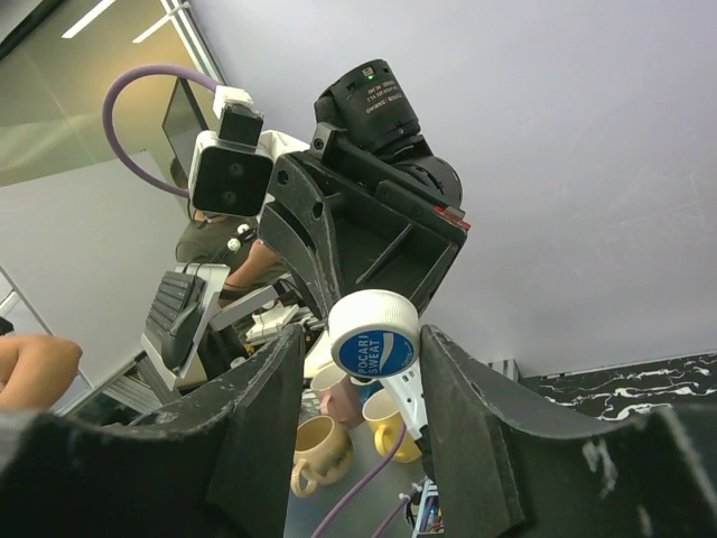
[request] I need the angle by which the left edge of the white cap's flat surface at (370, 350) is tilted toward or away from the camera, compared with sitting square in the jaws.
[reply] away by 1°
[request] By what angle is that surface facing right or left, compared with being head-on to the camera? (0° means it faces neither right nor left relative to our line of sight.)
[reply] 0°
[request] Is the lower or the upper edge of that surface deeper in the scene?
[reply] lower
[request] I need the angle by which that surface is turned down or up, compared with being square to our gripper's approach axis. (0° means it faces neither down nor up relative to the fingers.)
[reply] up by 10°
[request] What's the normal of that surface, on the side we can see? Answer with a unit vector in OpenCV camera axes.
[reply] [-0.02, 0.64, -0.77]
